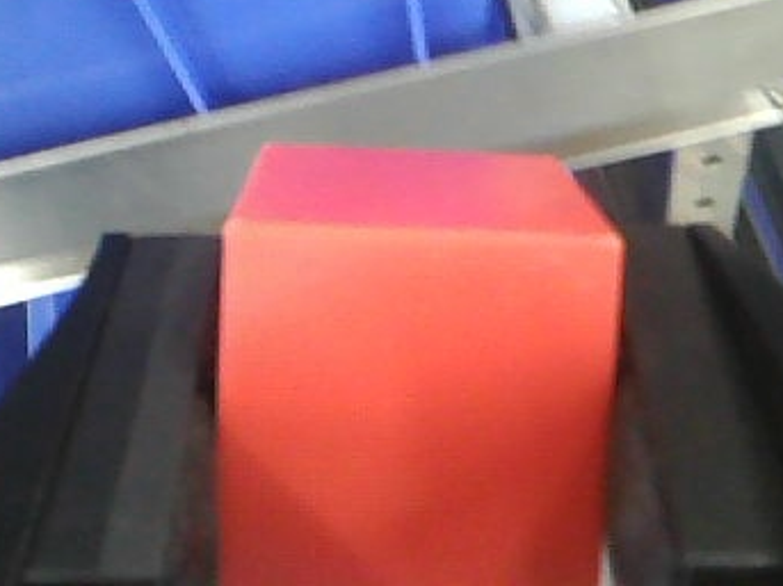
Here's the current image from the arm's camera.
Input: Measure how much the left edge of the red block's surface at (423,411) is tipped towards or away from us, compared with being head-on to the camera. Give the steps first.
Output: Normal (right, down, forward): (0.09, 0.39, -0.92)
Result: 8° towards
